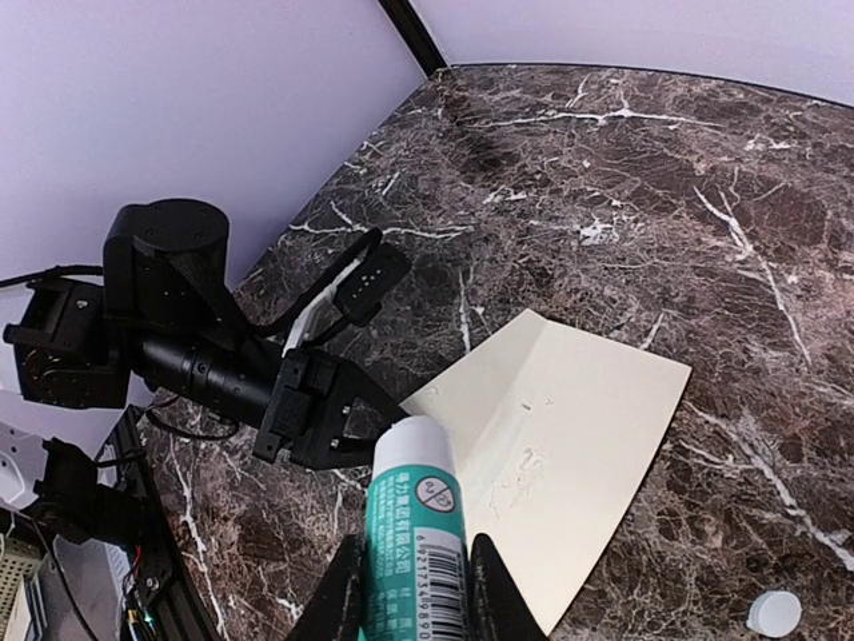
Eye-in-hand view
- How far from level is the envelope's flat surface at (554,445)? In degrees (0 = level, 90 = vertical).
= 1°
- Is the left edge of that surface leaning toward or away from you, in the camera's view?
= away
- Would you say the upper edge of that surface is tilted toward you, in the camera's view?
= no
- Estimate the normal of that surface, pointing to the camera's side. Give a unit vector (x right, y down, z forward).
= [-0.45, -0.53, -0.72]
